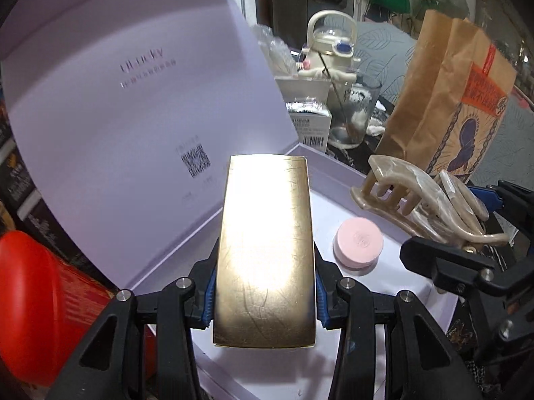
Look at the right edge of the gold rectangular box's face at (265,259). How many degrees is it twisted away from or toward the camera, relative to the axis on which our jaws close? 0 degrees
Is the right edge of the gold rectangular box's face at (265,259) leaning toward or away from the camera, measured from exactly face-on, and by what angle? 1 degree away
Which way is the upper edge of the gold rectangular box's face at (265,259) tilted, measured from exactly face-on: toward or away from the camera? Away
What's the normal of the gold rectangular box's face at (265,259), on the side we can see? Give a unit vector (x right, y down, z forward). x=0.03, y=-0.46, z=-0.89
